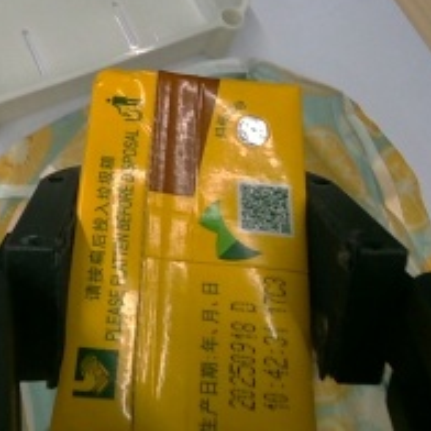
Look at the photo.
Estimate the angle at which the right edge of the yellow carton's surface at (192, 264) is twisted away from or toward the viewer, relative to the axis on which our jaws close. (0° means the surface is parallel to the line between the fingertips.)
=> 0°
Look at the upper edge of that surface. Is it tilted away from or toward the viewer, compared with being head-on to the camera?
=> away from the viewer
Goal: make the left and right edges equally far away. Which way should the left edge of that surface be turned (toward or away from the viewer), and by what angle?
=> turn it away from the viewer by 7°
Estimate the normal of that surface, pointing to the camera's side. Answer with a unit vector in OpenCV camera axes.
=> (0.16, -0.28, -0.95)
